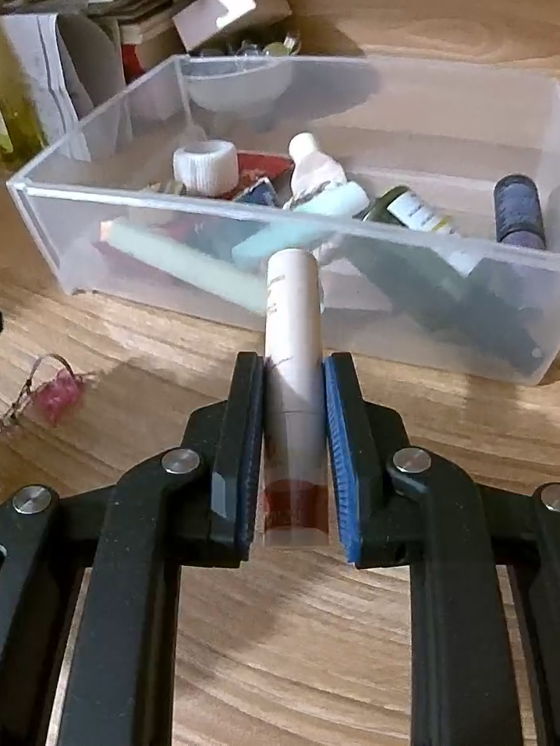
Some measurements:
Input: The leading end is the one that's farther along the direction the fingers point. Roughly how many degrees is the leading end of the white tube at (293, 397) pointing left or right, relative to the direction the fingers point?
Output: left by 1 degree
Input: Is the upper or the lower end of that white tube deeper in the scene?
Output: upper
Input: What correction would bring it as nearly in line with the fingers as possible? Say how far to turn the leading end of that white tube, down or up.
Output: turn it down by 32 degrees
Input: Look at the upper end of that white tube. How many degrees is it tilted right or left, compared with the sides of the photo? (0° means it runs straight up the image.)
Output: left by 1 degree
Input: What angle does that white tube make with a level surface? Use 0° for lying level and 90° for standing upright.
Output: 5 degrees
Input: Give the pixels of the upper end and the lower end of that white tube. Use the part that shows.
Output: (289, 249) and (297, 545)
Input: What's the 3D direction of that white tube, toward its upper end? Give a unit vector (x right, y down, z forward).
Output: (-0.01, -0.87, 0.48)
